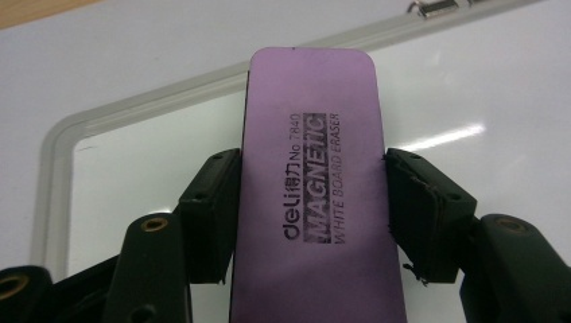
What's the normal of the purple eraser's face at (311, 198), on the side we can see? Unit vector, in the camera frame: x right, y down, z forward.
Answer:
x=0.01, y=-0.37, z=-0.93
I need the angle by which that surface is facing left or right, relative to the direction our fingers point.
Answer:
1 deg right.
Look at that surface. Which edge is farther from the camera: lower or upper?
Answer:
Upper.
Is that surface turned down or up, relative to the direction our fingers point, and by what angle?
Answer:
39 deg up.
